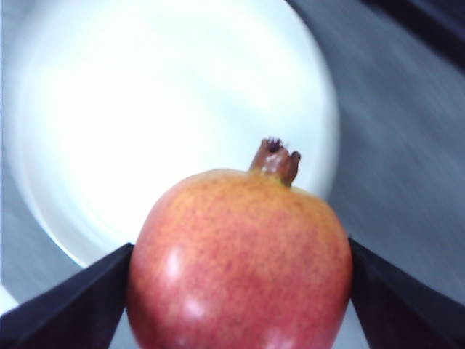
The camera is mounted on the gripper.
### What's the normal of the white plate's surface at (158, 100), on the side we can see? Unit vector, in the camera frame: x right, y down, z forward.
(-0.17, 0.00, -0.98)

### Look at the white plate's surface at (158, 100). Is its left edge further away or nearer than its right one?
further away

